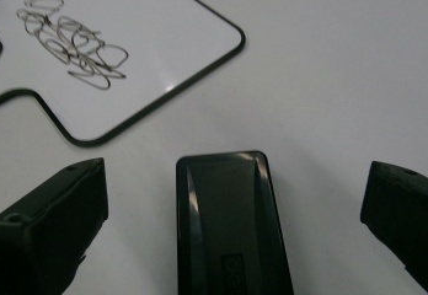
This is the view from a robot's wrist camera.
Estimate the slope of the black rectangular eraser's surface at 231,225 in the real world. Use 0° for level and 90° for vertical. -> 2 degrees
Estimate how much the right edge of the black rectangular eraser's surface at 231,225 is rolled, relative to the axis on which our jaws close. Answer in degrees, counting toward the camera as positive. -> 4
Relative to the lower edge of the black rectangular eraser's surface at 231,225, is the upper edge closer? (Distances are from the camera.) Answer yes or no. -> no
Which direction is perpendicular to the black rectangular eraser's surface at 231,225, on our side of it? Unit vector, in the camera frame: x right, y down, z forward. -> (-0.03, -0.48, -0.88)
